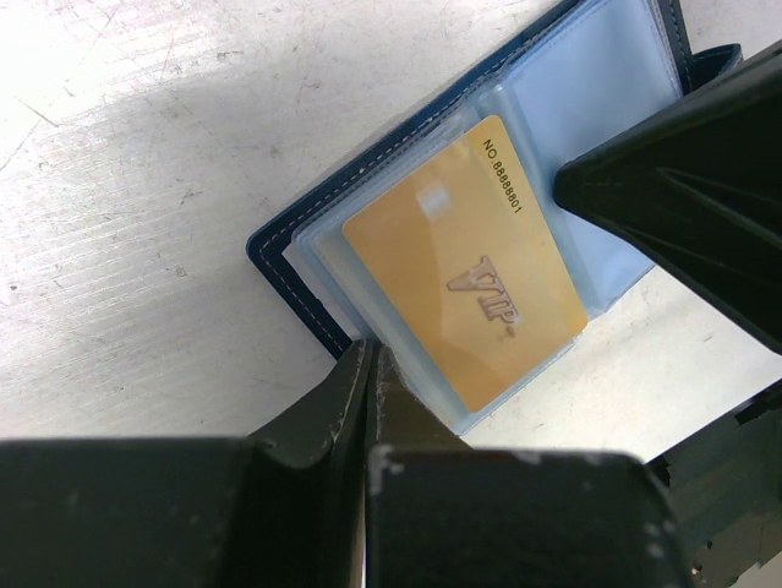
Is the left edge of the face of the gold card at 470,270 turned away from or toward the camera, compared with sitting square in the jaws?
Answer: toward
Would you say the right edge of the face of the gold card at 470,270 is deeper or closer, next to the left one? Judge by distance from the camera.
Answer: deeper
